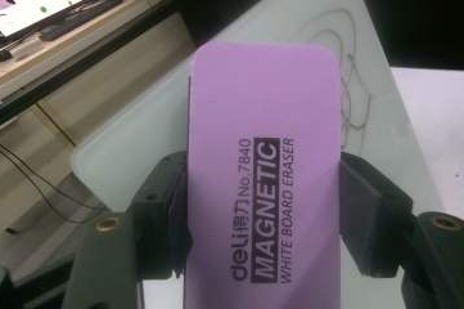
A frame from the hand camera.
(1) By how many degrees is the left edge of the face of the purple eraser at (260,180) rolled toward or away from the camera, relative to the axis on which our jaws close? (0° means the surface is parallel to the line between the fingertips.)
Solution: Toward by 4 degrees.
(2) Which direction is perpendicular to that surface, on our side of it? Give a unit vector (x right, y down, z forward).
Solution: [0.07, -0.06, -1.00]
